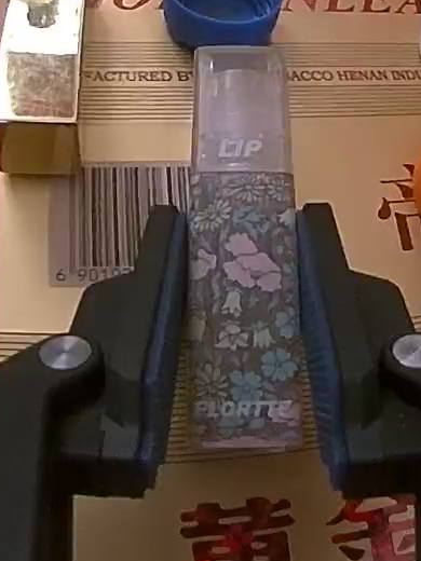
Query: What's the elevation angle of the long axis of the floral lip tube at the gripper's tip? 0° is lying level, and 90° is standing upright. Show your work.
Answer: Ends: upper (241, 46); lower (246, 450)
Axis, lower to upper (right, down, forward): x=0.01, y=-0.95, z=0.30
Up: x=0.10, y=-0.35, z=-0.93
Result: 3 deg
